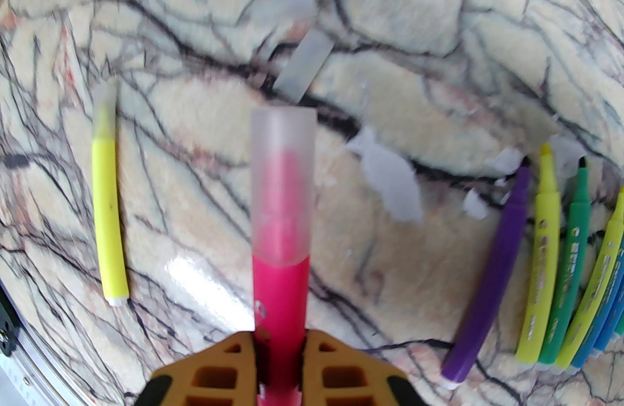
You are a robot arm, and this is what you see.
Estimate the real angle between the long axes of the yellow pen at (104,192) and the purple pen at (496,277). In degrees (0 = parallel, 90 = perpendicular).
28 degrees
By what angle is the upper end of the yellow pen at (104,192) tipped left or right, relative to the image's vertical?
Left by 3 degrees
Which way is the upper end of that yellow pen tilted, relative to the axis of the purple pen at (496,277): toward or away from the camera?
Away
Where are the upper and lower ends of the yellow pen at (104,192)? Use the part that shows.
(106,78) and (118,305)
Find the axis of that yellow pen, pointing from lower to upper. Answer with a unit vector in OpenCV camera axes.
x=-0.15, y=-0.99, z=0.06
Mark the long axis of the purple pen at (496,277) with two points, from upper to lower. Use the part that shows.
(526,157) and (444,387)
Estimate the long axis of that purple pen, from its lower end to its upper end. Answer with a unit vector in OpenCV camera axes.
x=0.32, y=-0.95, z=0.00
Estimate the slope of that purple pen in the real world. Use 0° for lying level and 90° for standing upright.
1 degree
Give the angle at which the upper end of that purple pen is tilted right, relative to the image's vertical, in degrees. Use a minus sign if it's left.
20
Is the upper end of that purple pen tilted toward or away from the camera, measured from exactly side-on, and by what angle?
Toward by 3 degrees
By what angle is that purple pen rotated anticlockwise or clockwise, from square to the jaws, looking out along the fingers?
Clockwise by 23 degrees
